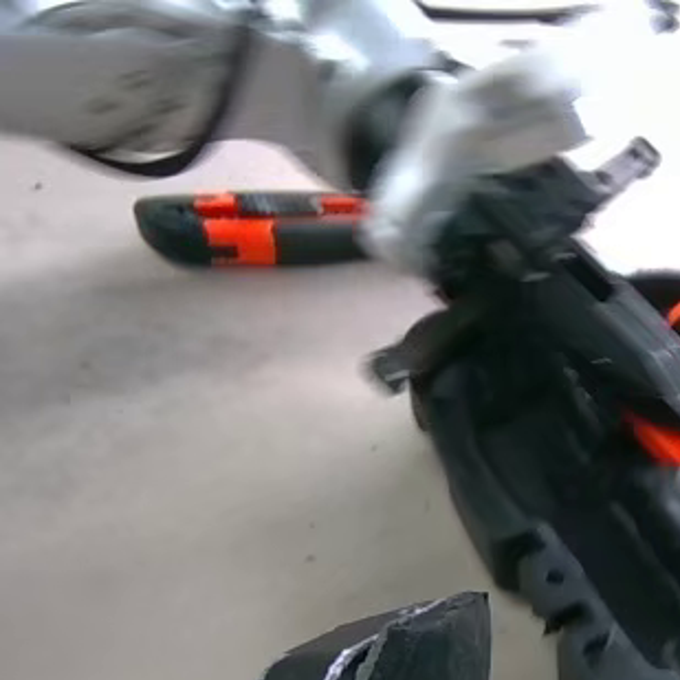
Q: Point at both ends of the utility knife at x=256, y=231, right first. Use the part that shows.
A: x=364, y=228 and x=137, y=234
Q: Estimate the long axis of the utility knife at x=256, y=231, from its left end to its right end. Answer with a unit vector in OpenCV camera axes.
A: x=0.99, y=-0.11, z=0.05
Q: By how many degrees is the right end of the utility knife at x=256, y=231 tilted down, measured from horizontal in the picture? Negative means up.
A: -1
